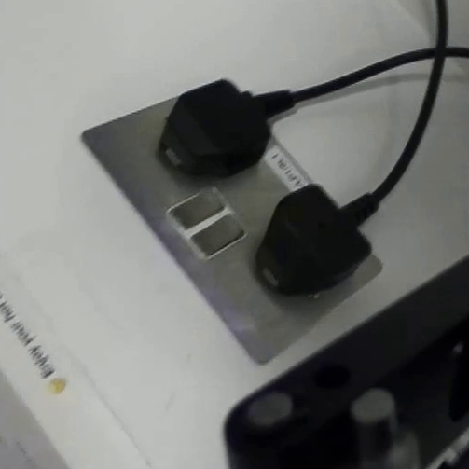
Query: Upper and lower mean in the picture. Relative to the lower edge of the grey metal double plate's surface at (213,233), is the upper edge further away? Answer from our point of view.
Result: yes
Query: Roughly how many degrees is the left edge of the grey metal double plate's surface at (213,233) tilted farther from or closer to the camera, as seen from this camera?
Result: 11° closer
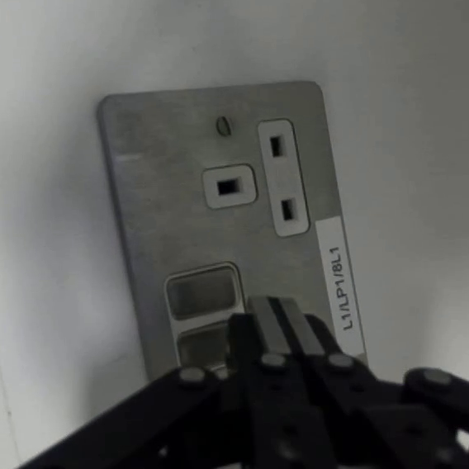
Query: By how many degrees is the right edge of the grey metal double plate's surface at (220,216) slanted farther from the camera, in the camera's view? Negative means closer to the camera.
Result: 30
